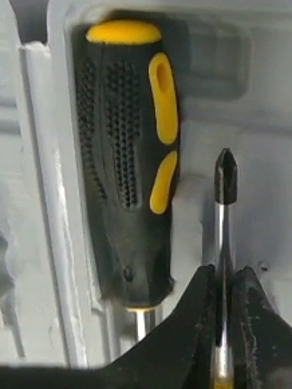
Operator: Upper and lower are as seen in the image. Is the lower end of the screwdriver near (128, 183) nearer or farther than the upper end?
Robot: farther
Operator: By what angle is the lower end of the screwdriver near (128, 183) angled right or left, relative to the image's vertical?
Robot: right by 1°
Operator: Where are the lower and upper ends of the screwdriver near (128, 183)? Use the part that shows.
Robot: (132, 340) and (125, 20)
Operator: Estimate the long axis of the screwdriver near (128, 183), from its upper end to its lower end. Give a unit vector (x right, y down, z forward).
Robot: x=0.00, y=0.86, z=0.51
